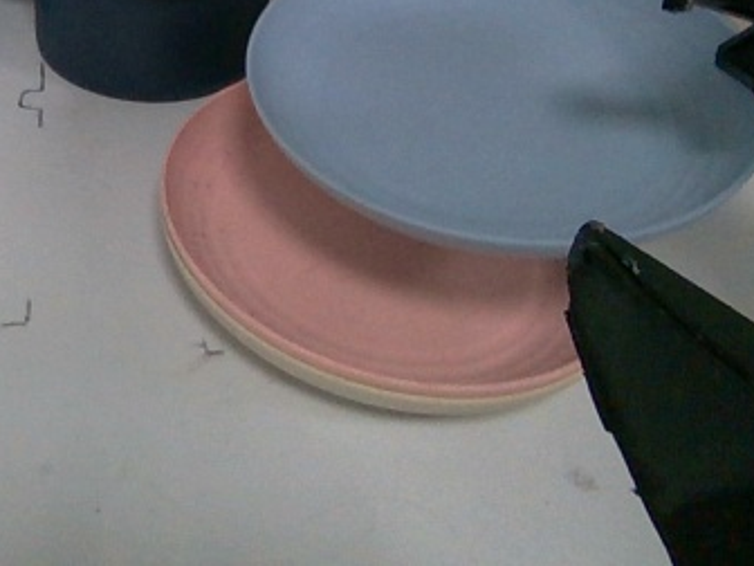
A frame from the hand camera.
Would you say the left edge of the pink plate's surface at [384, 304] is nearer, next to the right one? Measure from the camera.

Yes

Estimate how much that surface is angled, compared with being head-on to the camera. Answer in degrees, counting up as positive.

42

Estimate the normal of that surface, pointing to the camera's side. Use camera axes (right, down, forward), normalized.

x=0.17, y=-0.68, z=-0.72

